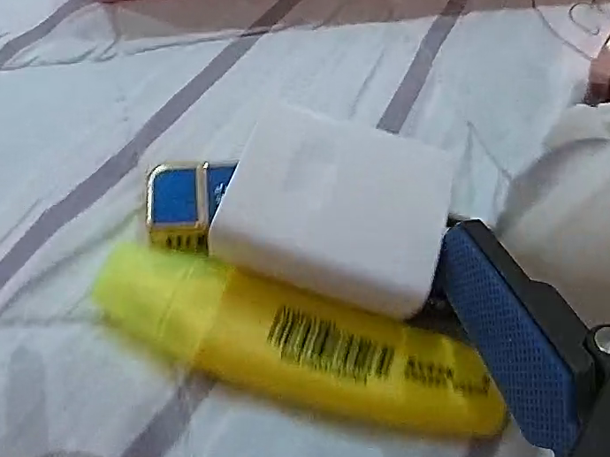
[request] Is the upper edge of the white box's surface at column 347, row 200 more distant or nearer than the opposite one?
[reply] more distant
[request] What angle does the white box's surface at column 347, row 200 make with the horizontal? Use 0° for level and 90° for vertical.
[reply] 8 deg
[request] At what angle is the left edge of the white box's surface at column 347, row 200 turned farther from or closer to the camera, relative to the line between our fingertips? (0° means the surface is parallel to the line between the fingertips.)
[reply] farther by 3 deg
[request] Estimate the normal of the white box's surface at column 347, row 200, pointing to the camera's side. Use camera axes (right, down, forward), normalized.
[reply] (0.12, -0.36, -0.93)
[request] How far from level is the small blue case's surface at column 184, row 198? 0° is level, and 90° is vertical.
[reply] 3 deg
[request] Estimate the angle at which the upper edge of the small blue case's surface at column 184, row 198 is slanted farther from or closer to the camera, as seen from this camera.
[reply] farther by 30 deg
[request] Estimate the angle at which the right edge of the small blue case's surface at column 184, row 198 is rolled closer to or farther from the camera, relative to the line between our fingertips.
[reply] closer by 4 deg
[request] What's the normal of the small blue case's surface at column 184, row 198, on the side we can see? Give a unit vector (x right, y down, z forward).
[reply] (0.08, -0.44, -0.89)
